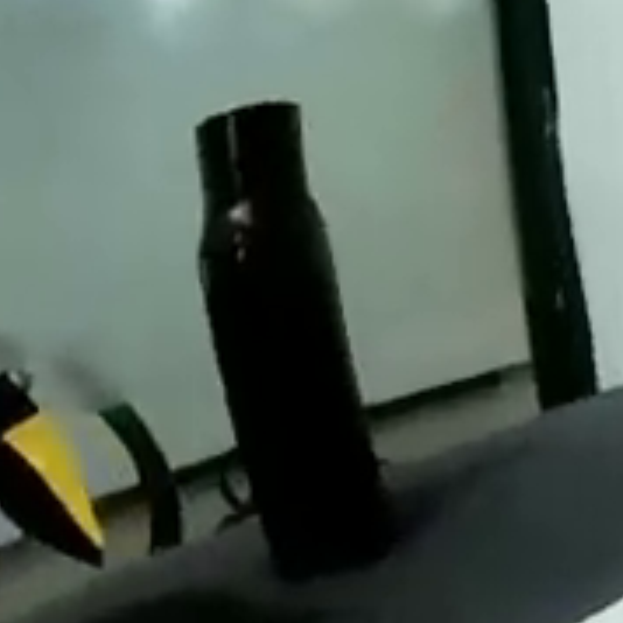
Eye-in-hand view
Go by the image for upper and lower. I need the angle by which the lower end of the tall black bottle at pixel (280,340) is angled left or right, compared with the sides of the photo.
11 degrees right.

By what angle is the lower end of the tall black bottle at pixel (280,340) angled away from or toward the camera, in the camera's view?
3 degrees away.

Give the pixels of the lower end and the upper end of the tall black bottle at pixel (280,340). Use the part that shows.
(342,570) and (248,105)

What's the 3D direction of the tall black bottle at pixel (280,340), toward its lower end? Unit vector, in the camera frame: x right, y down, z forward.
x=0.22, y=0.98, z=0.02

